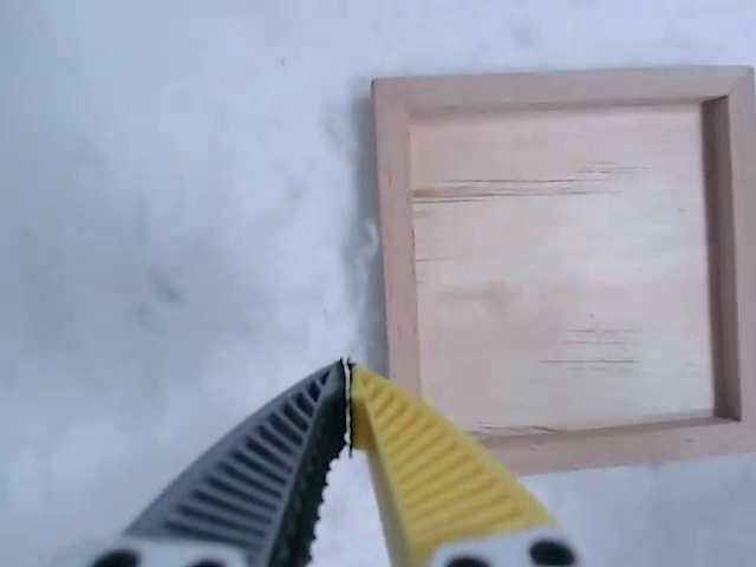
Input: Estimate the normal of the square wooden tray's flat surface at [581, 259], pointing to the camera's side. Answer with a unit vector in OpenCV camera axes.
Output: (0.06, 0.01, -1.00)
